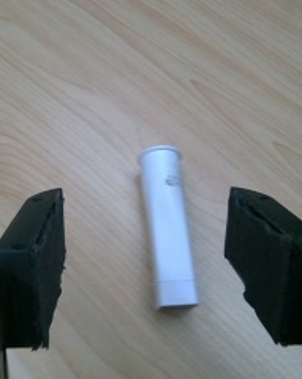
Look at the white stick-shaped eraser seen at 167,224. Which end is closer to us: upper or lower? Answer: Lower.
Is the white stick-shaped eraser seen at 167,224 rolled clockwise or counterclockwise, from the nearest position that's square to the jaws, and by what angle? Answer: 7° counterclockwise.
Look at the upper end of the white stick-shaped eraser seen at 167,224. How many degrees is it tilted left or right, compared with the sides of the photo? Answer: 9° left.
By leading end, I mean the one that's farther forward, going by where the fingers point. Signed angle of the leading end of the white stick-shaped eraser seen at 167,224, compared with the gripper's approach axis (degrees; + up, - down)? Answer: 47
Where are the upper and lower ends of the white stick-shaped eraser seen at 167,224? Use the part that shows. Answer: 154,146 and 180,306
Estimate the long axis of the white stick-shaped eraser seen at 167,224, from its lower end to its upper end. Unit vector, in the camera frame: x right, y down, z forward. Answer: (-0.13, -0.91, 0.40)
